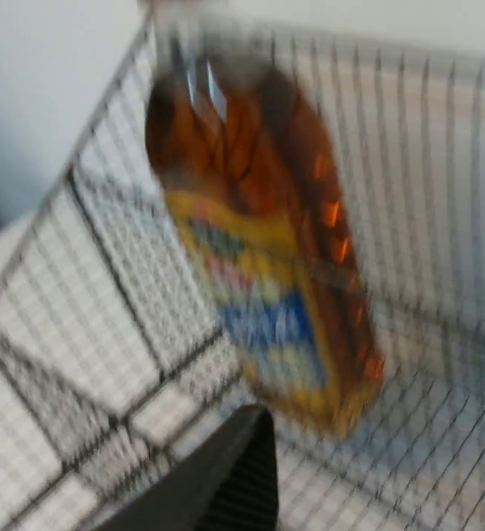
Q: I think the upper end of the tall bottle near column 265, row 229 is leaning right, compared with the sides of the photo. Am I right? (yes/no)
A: No.
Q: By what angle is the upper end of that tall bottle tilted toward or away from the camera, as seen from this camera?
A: 37° toward.
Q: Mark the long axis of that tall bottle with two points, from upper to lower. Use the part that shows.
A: column 184, row 0 and column 339, row 437
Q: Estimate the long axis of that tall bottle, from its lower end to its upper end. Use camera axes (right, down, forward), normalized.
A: [-0.29, -0.76, -0.58]
